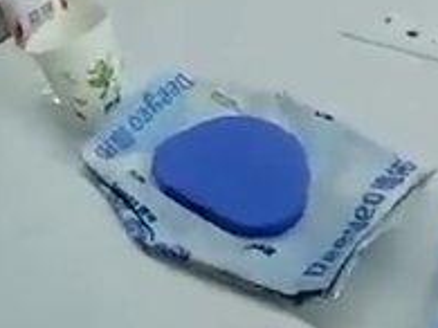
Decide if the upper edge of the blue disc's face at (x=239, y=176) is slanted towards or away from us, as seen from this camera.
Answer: Away
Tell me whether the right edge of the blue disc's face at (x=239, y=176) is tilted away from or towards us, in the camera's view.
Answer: Towards
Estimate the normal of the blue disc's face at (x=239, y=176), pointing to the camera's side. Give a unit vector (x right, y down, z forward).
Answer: x=-0.27, y=-0.70, z=-0.66
